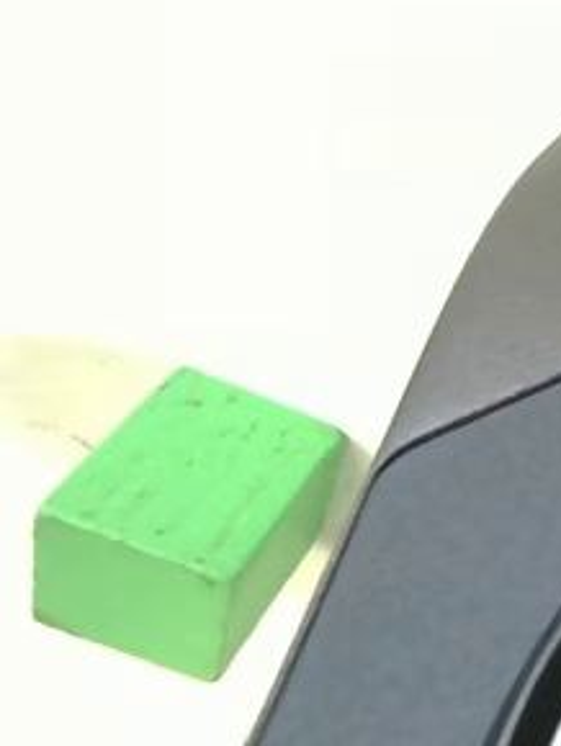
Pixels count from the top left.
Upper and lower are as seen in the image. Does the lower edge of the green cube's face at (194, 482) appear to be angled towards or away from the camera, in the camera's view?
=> towards
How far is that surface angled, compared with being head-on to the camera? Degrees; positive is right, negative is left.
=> 2
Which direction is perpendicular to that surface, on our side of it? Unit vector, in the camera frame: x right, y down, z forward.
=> [0.08, -0.63, -0.78]
